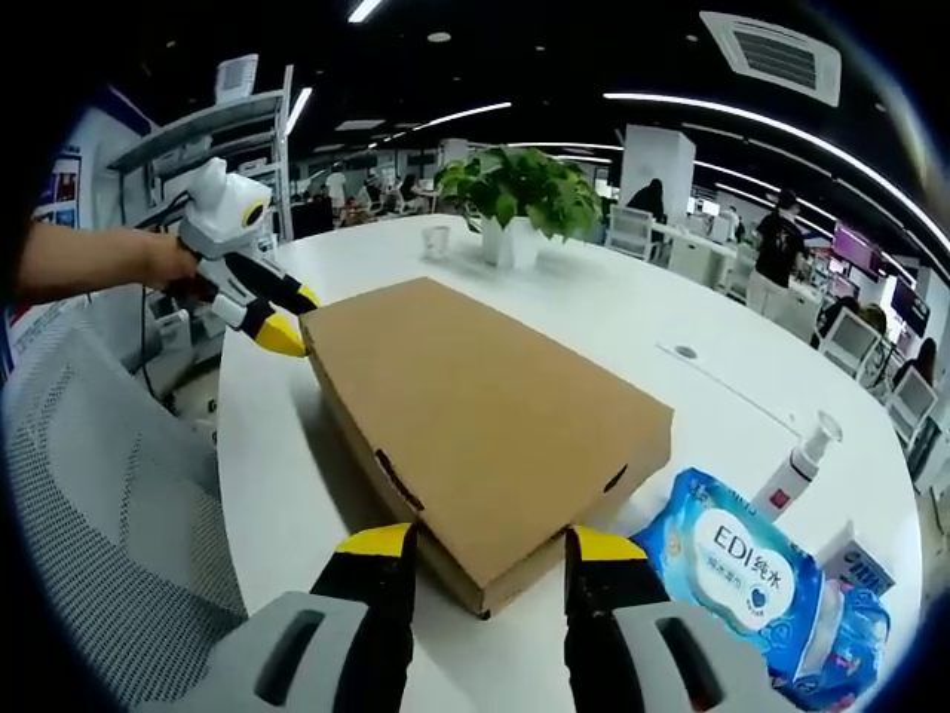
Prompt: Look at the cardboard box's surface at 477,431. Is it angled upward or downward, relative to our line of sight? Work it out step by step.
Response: Normal (right, down, forward): [0.01, -0.85, -0.53]
Result: Up

